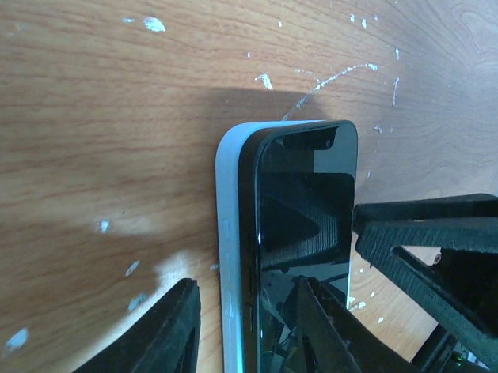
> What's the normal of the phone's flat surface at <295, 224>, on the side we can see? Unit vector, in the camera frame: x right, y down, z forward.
(0.71, 0.15, -0.69)
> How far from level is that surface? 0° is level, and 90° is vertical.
3°
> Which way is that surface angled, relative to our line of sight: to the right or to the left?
To the right
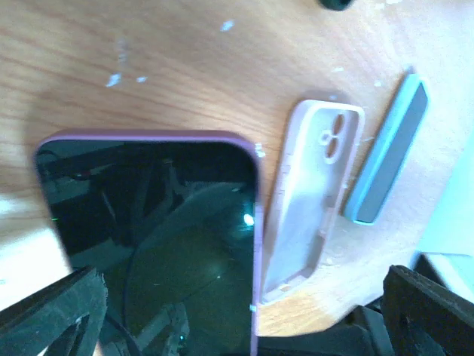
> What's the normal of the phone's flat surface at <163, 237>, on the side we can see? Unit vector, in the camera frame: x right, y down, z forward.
(-0.02, 0.47, -0.88)
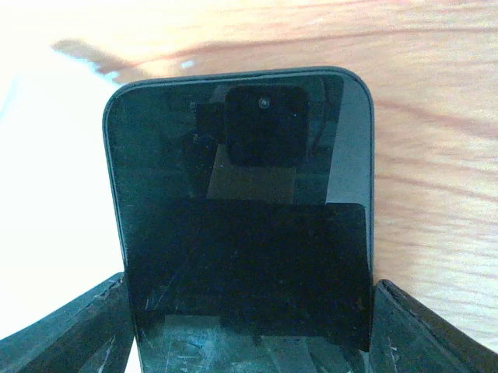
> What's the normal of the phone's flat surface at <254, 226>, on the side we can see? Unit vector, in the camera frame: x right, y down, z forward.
(-0.06, 0.19, -0.98)
